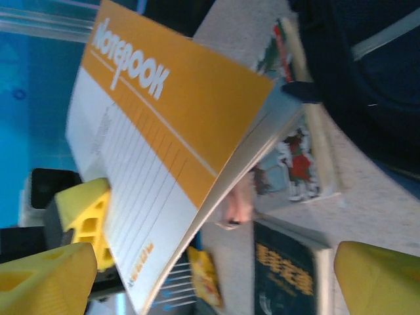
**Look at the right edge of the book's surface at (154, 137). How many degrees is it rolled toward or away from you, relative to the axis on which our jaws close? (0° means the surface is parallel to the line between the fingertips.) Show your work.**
Normal (right, down, forward): (-0.70, -0.11, -0.71)
Line between the fingertips: (1.00, -0.01, -0.01)
Result: 43° toward

